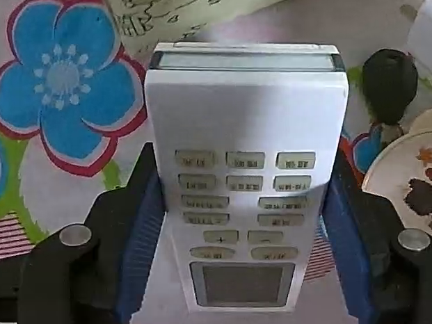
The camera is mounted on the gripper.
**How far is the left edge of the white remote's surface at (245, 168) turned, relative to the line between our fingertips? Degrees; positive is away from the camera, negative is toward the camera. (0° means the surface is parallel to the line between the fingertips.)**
1

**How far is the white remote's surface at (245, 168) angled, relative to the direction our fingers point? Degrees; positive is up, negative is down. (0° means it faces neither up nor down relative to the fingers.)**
-13

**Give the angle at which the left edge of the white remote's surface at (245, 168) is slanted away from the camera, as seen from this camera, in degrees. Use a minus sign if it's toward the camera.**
0

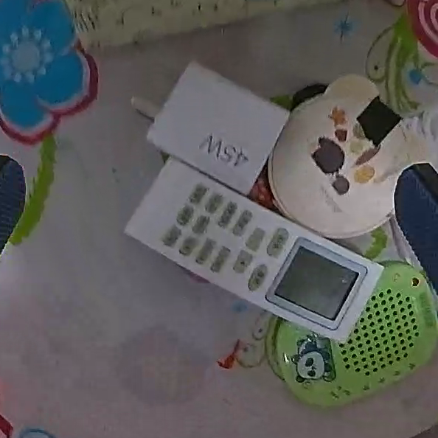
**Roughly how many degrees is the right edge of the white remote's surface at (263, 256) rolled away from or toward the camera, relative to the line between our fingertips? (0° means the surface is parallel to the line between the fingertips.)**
0°

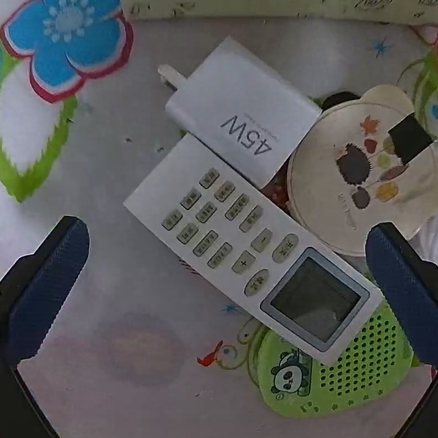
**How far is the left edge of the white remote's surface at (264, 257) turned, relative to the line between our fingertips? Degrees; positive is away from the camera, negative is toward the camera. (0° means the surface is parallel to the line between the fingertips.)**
-2

